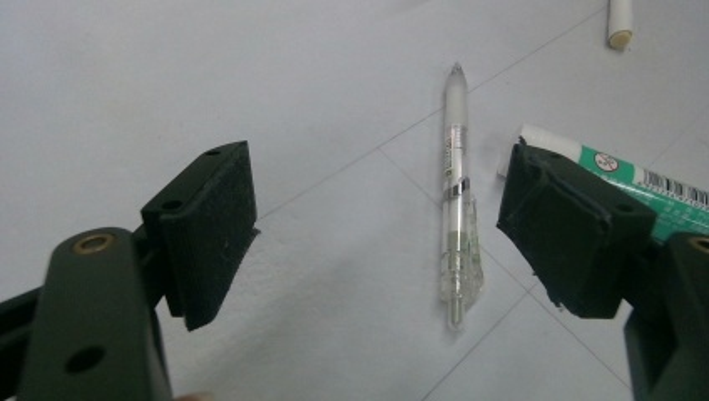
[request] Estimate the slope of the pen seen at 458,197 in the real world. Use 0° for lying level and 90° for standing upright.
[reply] 0 deg.
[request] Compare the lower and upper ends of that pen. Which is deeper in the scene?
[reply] The upper end.
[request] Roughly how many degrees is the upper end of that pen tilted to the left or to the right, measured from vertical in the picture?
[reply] 2 deg to the left.
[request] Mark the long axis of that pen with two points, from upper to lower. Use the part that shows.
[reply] 453,64 and 463,330
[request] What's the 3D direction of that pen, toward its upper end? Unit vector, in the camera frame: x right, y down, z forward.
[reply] (0.12, -0.85, 0.52)
